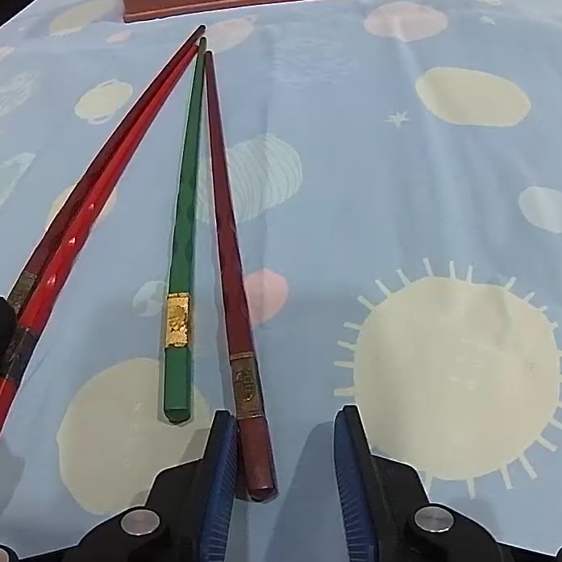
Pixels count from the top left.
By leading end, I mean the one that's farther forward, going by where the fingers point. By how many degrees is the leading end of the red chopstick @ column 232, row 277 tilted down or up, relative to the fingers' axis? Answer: Up by 37°.
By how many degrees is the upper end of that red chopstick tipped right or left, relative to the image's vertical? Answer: Left by 7°.
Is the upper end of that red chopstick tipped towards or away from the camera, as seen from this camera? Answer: Away.
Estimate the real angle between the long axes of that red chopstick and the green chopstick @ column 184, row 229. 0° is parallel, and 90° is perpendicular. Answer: 4°.
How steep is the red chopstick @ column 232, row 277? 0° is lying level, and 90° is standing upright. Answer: 2°.
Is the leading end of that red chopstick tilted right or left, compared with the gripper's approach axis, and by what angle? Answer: Left by 12°.
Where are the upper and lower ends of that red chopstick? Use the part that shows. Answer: column 208, row 52 and column 263, row 501
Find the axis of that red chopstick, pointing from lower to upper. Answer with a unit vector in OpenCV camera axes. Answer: (-0.15, -0.75, 0.64)
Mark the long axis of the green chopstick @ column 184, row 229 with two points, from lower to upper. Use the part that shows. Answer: column 175, row 423 and column 204, row 37
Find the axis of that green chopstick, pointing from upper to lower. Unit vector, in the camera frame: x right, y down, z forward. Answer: (0.08, 0.77, -0.64)
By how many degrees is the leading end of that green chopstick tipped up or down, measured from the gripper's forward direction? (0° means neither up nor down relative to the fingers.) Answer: Up by 38°.
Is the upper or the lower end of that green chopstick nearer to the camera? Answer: Lower.
